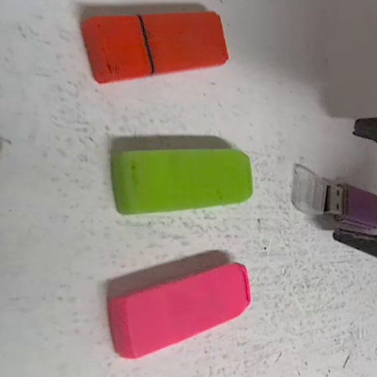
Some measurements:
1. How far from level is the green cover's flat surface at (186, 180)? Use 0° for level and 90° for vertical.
2°
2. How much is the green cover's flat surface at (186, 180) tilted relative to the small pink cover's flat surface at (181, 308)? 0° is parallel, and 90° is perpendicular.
3°
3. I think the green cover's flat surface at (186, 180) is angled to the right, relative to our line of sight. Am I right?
Yes
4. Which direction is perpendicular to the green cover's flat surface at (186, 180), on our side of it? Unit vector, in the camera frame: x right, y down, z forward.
x=0.68, y=-0.07, z=-0.73
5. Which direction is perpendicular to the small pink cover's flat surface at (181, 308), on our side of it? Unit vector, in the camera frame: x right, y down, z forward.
x=0.69, y=-0.12, z=-0.72
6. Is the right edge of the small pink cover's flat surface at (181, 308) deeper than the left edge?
Yes
